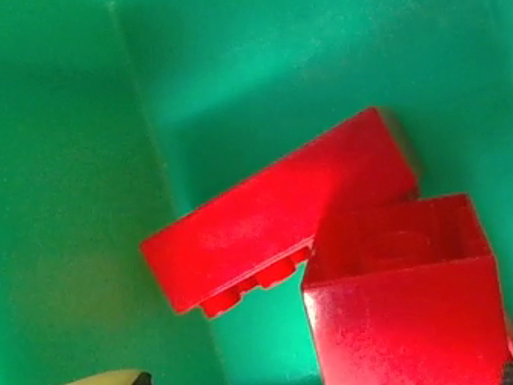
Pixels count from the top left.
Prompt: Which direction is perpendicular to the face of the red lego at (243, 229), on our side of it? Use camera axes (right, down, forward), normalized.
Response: x=-0.31, y=0.12, z=-0.94

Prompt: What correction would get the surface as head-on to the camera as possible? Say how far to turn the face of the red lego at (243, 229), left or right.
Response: turn it right by 20 deg

